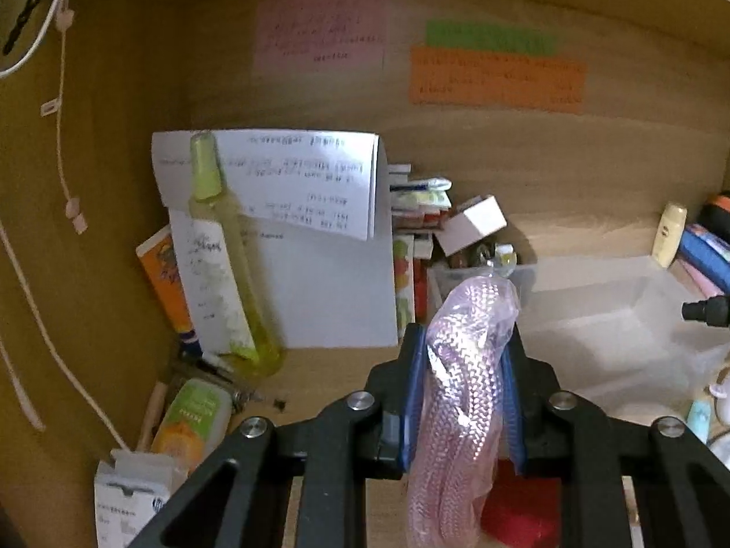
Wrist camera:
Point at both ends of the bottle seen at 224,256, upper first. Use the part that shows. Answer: 200,132 and 267,375
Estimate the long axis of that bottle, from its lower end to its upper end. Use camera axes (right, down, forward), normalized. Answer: [-0.11, -0.87, -0.49]
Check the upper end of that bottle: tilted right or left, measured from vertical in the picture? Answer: Left
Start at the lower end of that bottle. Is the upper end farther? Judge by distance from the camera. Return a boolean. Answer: False
